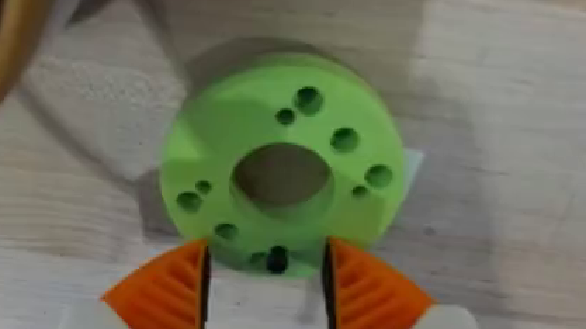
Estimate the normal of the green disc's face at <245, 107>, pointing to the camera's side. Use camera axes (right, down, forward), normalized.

[0.04, 0.48, -0.87]

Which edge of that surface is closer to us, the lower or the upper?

Upper.

